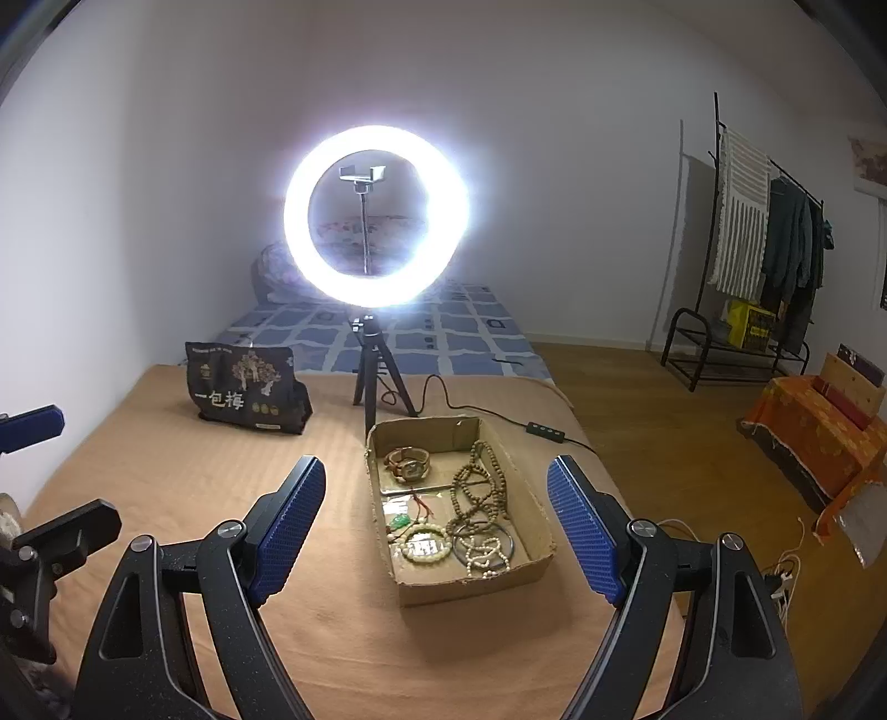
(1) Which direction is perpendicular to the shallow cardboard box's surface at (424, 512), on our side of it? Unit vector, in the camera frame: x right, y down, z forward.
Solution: [0.05, -0.91, -0.40]
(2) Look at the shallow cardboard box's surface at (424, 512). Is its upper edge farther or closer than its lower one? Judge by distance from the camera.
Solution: farther
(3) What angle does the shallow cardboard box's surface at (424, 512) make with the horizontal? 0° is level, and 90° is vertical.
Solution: 1°
